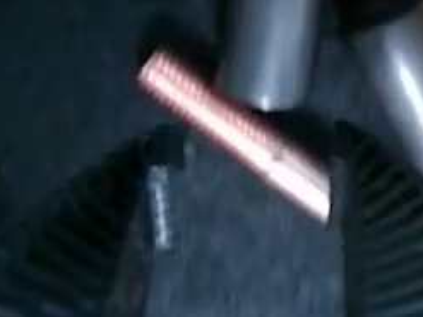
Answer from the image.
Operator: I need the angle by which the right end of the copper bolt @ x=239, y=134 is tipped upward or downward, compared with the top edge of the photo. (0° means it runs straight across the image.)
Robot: down by 36°
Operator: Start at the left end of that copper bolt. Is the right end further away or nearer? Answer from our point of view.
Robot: further away
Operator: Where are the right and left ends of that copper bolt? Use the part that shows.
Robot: x=337, y=206 and x=143, y=65
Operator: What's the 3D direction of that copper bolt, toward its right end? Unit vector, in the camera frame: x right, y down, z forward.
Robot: [0.79, 0.56, 0.24]
